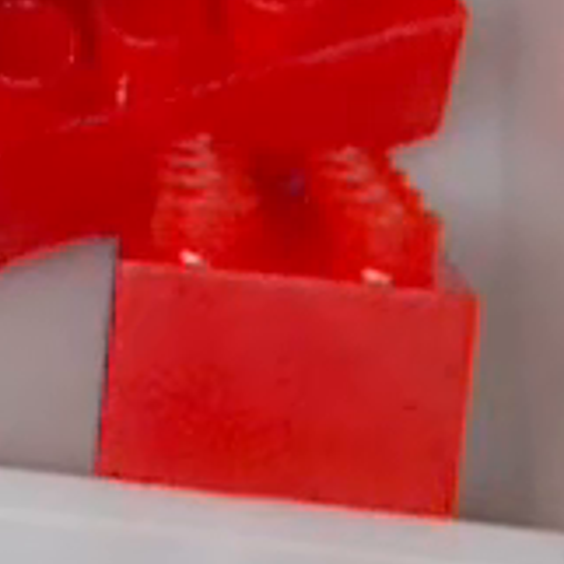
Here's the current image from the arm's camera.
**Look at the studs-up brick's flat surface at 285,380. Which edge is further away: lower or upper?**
Lower.

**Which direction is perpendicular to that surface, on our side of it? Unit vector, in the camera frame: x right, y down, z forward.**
x=-0.02, y=0.19, z=-0.98

